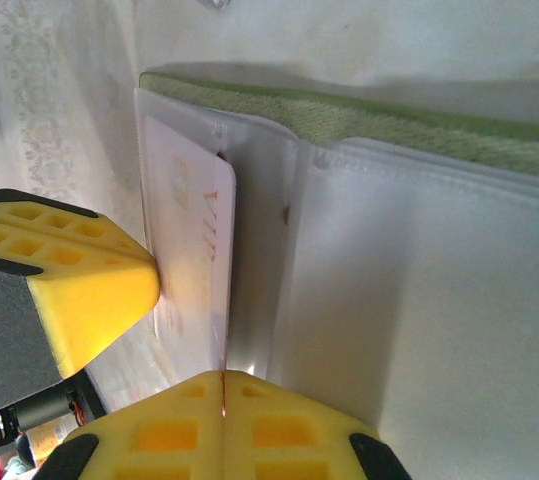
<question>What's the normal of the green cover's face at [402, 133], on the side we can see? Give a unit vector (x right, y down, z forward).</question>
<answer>x=-0.76, y=0.33, z=-0.57</answer>
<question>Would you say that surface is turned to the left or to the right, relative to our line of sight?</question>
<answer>Left.</answer>
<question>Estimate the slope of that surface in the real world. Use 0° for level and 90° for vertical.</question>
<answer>7 degrees.</answer>
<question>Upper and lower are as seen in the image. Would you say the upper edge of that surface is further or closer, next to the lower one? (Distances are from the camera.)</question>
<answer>Closer.</answer>
